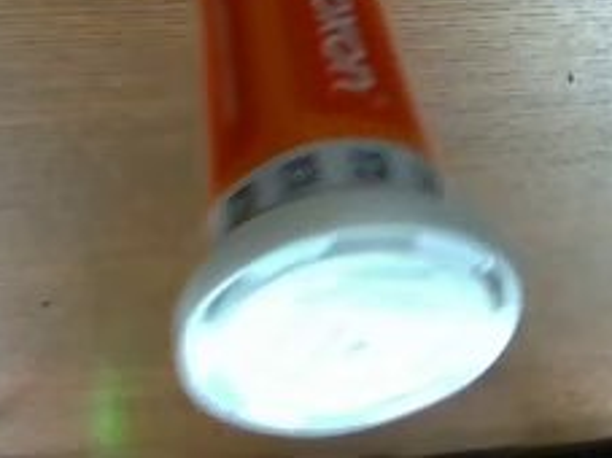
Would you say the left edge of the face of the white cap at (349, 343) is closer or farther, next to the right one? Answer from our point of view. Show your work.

Normal (right, down, forward): [0.15, 0.71, -0.68]
Result: Closer

